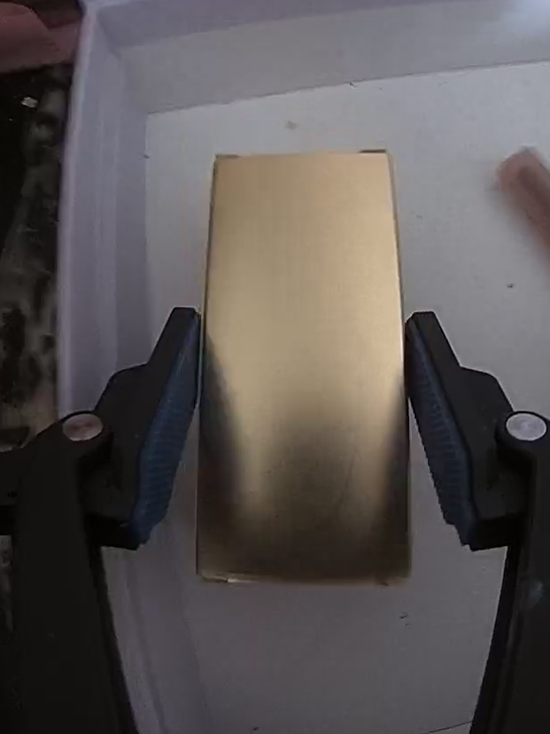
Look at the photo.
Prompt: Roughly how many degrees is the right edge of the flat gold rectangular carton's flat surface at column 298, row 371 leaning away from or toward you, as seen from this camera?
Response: 1° toward me

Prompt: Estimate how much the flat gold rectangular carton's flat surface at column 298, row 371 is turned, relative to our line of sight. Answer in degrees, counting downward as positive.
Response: -9

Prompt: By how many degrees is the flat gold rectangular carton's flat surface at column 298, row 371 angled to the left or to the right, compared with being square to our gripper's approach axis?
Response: 2° to the left

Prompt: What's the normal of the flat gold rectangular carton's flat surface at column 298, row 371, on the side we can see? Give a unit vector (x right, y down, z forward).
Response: [-0.05, -0.17, -0.98]

